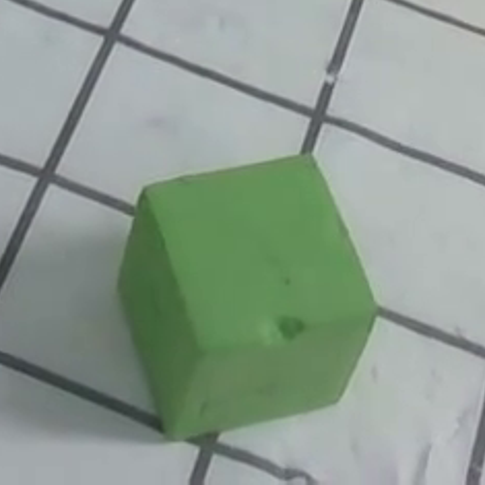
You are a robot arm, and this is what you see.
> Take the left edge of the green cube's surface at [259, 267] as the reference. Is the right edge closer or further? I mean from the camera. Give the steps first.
Normal (right, down, forward): [0.18, -0.51, -0.84]
Result: further
